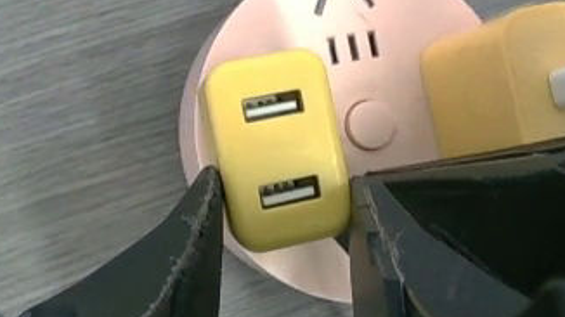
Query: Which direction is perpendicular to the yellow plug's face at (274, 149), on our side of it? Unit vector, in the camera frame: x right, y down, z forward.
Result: (0.15, 0.01, -0.99)
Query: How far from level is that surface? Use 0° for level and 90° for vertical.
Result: 3°
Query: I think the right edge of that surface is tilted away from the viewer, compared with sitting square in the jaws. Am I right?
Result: yes
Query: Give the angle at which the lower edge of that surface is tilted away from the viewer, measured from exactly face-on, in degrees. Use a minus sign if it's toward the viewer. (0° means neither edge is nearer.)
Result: 0
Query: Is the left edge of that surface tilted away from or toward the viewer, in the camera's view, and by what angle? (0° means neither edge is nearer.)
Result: toward by 8°
